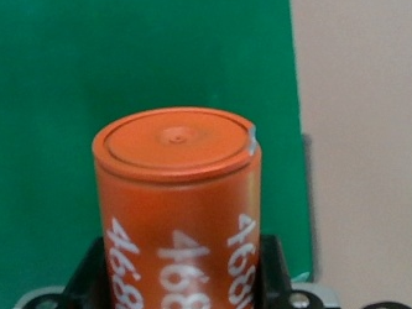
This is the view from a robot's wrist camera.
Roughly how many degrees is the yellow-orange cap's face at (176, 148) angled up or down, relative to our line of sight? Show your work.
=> Normal (right, down, forward): (-0.04, -0.90, -0.44)
Result: 65 degrees up.
